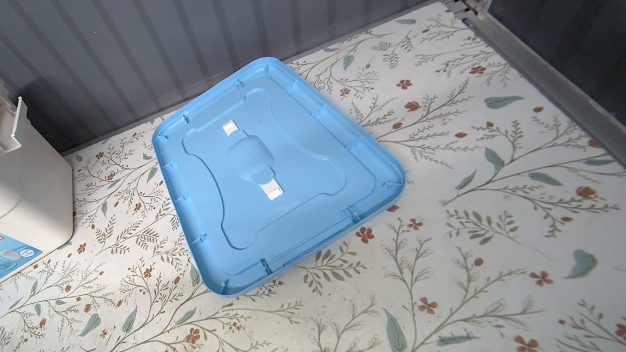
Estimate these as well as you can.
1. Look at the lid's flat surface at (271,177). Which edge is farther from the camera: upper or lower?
Upper
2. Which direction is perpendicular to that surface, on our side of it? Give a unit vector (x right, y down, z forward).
x=-0.10, y=-0.61, z=-0.79
